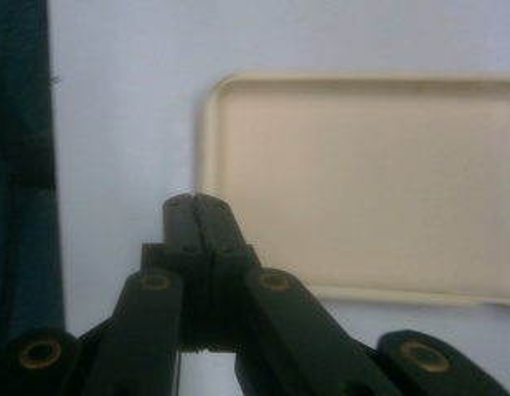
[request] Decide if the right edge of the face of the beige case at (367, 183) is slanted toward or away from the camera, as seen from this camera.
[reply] away
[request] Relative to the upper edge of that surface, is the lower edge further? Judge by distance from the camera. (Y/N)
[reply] N
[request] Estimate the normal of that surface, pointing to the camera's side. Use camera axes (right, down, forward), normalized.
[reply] x=0.18, y=-0.14, z=-0.97
